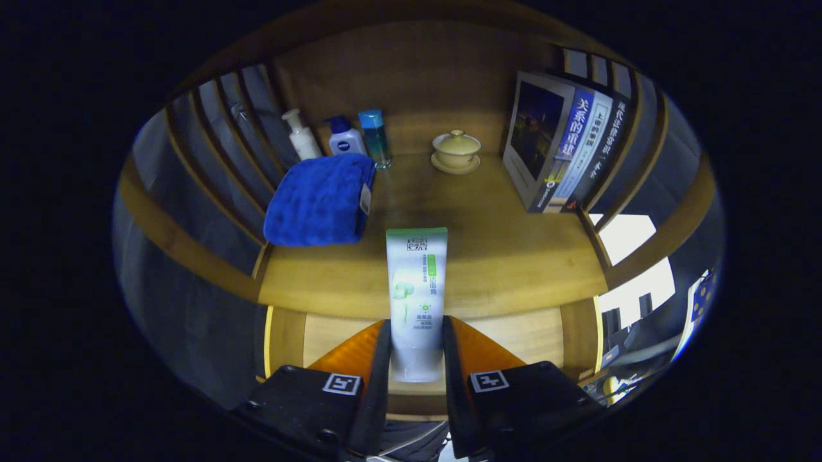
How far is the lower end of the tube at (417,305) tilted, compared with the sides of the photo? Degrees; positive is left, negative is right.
1
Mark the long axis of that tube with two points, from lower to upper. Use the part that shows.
(415,382) and (419,226)
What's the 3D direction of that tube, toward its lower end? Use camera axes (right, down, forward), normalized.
[-0.03, 0.98, -0.21]
